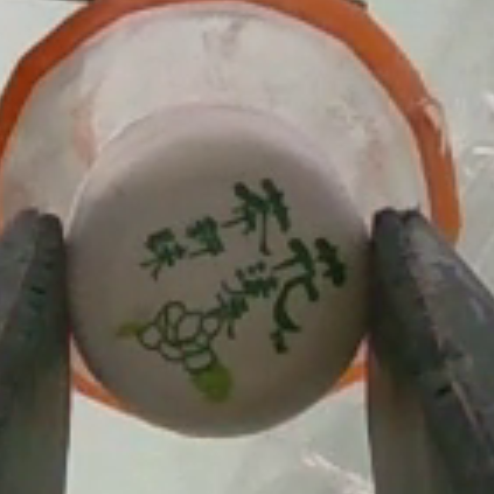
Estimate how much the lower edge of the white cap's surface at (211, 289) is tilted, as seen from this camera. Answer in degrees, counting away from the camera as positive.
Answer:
20
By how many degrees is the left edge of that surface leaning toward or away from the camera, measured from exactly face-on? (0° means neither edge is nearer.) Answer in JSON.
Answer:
{"direction": "toward", "degrees": 6}
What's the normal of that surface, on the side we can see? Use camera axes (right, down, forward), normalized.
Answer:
x=0.12, y=0.31, z=-0.94
